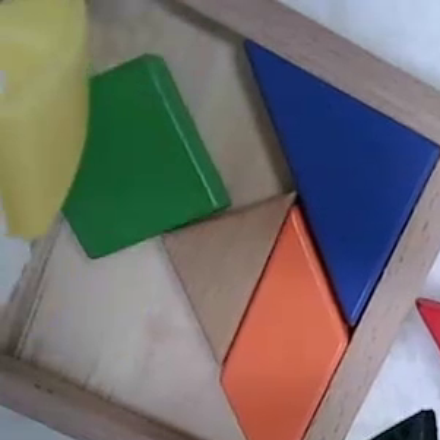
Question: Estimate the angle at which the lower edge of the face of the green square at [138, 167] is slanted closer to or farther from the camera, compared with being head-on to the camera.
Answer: 8° farther from the camera

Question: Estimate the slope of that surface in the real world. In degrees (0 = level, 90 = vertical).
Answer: 5°

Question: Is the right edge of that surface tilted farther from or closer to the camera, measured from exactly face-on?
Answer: closer to the camera

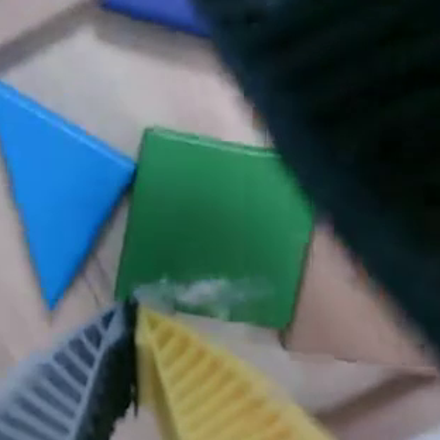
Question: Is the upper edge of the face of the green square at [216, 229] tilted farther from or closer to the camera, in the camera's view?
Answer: closer to the camera

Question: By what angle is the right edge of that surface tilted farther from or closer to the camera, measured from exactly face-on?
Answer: 4° farther from the camera

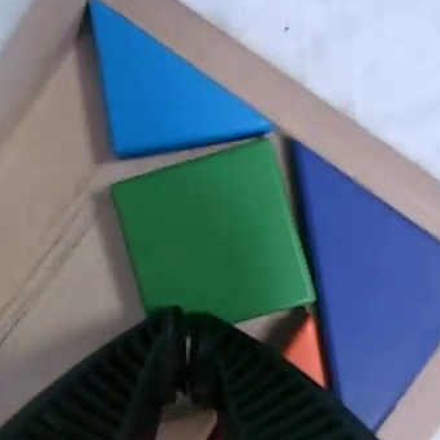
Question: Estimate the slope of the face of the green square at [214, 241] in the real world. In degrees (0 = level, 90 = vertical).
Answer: 3°

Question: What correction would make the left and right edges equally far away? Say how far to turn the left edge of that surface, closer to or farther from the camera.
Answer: turn it 4° closer to the camera

